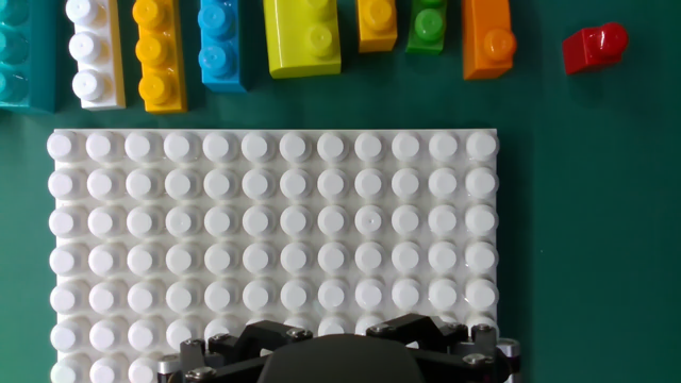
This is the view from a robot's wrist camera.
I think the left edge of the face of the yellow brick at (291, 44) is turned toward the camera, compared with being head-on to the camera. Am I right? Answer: No.
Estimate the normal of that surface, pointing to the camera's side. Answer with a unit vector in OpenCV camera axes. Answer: [-0.17, 0.04, -0.98]
